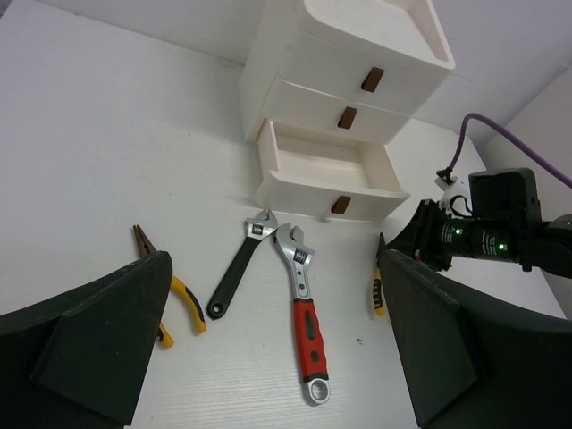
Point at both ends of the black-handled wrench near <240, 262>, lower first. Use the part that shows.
<211, 318> and <268, 209>
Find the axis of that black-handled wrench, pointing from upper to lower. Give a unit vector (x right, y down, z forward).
[-0.32, 0.69, -0.65]
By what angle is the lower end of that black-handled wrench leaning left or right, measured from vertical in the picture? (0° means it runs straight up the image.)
left by 27 degrees
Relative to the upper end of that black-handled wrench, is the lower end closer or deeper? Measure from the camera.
closer
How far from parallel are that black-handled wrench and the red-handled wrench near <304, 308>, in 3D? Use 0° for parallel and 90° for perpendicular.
28 degrees
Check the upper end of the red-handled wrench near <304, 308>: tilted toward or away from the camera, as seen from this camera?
away from the camera
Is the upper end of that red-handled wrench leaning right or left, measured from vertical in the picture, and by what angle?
left by 9 degrees
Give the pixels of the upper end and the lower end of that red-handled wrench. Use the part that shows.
<290, 223> and <319, 404>
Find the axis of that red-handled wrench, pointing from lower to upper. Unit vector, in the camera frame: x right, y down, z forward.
[-0.13, -0.83, 0.54]
